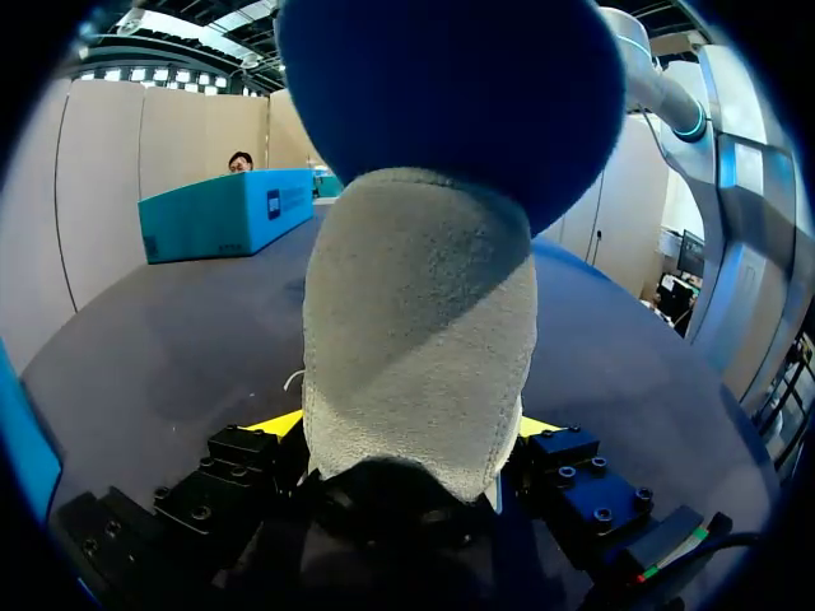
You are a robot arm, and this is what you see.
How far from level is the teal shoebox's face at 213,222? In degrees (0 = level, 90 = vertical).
88 deg.

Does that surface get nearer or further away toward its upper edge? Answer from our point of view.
Nearer.

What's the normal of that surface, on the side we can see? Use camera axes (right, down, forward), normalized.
(0.05, 0.51, -0.86)

